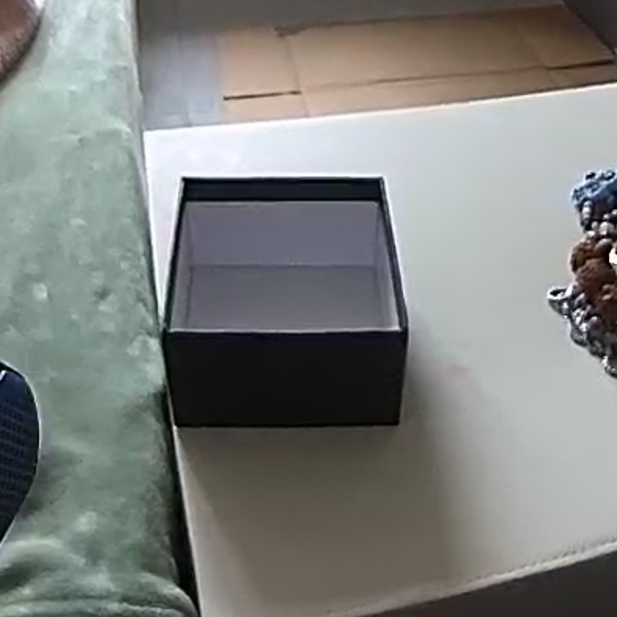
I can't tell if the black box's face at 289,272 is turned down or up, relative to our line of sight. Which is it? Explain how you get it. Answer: Normal (right, down, forward): (-0.04, -0.75, -0.66)
Result: Up.
